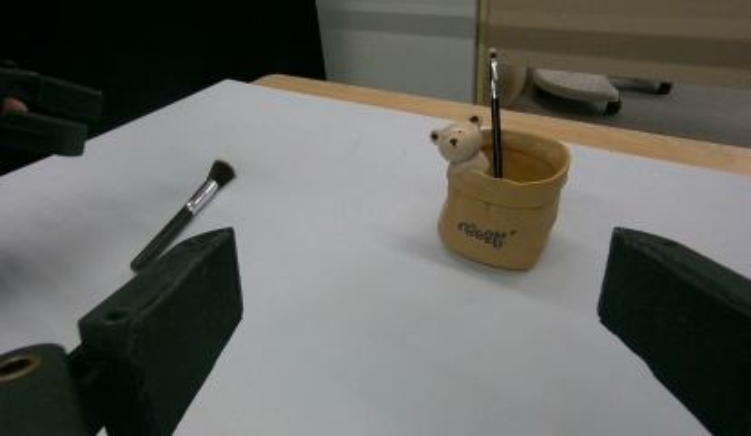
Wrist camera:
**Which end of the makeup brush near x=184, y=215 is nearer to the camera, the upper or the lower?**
the lower end

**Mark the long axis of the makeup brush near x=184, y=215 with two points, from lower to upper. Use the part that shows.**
x=134, y=270 and x=230, y=166

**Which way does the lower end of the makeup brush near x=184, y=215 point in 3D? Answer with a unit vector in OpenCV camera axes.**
x=-0.23, y=0.64, z=-0.74

